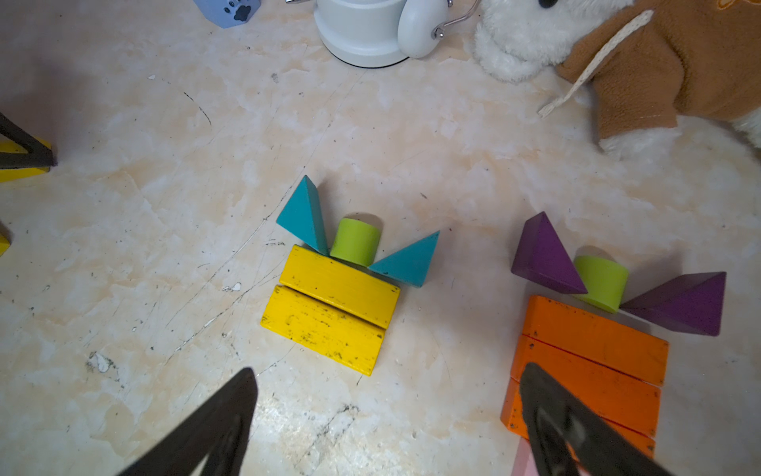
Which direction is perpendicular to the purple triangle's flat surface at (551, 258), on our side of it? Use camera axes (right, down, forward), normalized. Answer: x=-0.06, y=-0.18, z=-0.98
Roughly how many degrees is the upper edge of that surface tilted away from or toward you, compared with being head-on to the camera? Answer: 8 deg away
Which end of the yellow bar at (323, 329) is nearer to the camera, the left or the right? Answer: right
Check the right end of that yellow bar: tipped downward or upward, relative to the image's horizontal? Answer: down
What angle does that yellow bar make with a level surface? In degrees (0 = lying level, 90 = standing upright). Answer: 0 deg
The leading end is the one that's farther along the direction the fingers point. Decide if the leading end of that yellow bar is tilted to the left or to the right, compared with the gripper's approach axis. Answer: left
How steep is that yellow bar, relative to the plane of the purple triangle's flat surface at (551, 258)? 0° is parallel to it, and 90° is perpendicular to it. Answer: 0 deg
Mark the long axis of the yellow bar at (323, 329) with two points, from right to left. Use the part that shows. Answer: (377, 356) and (267, 302)
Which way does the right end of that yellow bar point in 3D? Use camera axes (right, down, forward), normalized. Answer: x=0.92, y=0.37, z=-0.13
